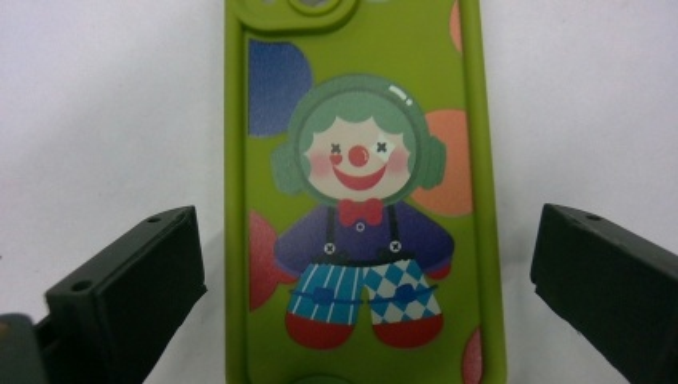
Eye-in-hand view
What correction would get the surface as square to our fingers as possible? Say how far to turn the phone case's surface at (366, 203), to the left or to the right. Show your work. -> Normal (right, down, forward): [-0.04, -0.09, -1.00]
Fingers: [0.00, -0.30, 0.95]
Result: Turn it right by 2°
